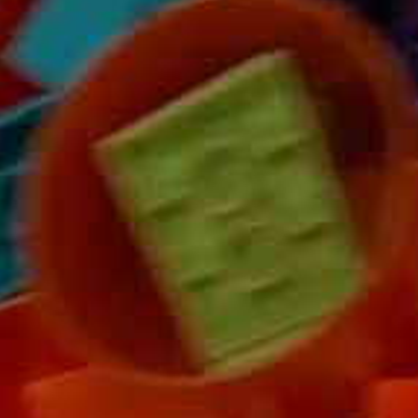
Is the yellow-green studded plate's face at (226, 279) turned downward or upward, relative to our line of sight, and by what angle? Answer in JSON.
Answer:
{"direction": "down", "degrees": 19}
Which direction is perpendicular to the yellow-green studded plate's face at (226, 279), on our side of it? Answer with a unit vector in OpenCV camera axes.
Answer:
x=-0.08, y=0.28, z=-0.96
